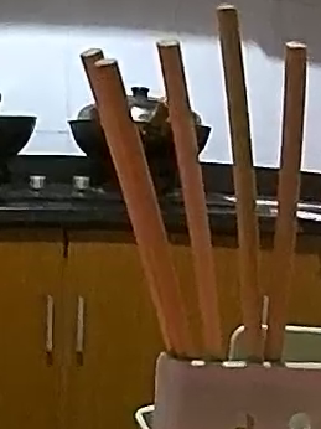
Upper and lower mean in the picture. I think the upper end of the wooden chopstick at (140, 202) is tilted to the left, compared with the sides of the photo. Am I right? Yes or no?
yes

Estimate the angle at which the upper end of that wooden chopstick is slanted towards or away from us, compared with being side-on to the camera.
towards us by 28 deg

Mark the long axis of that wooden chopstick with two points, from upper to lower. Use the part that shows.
(96, 48) and (179, 358)

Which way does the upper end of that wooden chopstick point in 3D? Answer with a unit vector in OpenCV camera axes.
(-0.20, -0.86, -0.47)

